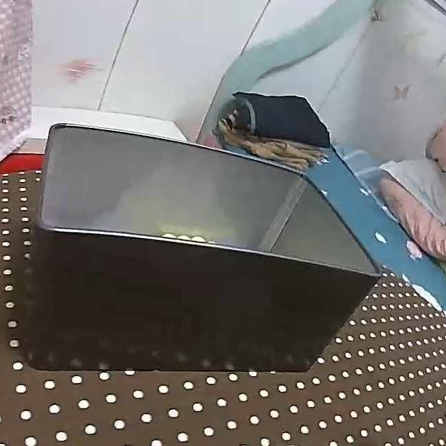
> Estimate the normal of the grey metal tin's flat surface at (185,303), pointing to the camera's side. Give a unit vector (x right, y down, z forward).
x=0.26, y=0.57, z=-0.78
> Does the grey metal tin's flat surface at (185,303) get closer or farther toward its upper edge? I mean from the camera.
closer
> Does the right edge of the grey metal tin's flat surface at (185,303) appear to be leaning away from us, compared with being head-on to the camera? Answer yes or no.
yes
